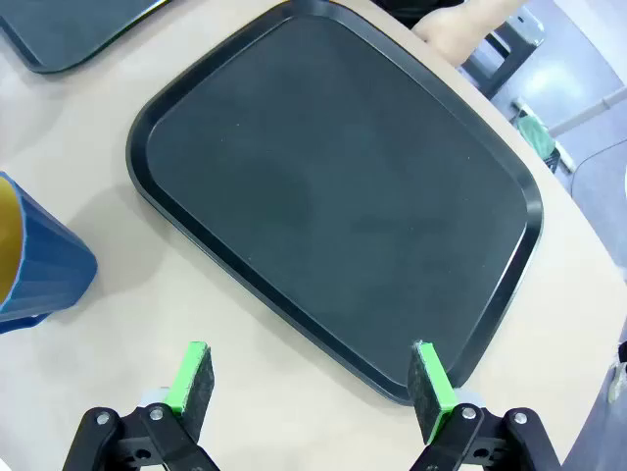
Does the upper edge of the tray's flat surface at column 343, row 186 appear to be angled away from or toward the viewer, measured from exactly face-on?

away from the viewer

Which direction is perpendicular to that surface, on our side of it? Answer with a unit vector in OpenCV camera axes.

(0.21, -0.18, -0.96)

